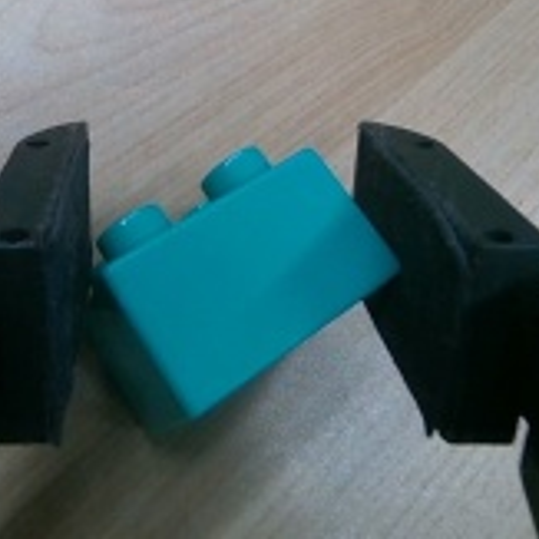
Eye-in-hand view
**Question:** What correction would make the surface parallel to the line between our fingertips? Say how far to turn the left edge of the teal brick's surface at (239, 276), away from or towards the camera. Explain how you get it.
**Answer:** Normal (right, down, forward): (0.40, -0.21, -0.89)
Line between the fingertips: (0.99, -0.01, 0.16)
Result: turn it 15° away from the camera

